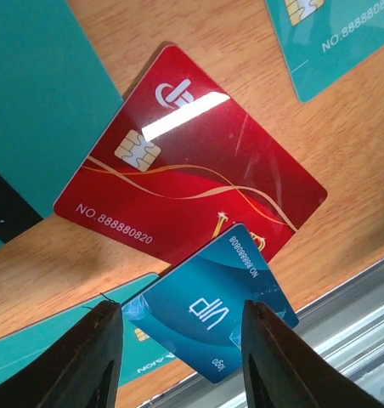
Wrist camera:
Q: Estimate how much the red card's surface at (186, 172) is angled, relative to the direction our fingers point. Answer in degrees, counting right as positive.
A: 22
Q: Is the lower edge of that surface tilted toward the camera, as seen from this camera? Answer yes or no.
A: No
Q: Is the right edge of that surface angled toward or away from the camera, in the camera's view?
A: Away
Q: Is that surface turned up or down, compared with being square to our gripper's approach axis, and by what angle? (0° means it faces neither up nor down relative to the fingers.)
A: 6 degrees down
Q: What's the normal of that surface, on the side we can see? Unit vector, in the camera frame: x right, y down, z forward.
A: x=0.38, y=0.49, z=-0.78
